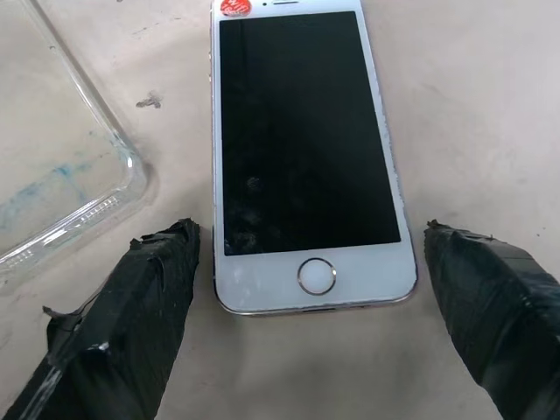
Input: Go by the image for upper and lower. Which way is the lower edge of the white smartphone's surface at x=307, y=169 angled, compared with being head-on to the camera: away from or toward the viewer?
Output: toward the viewer
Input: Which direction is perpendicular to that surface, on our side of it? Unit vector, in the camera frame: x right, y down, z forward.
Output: (0.02, -0.32, -0.95)
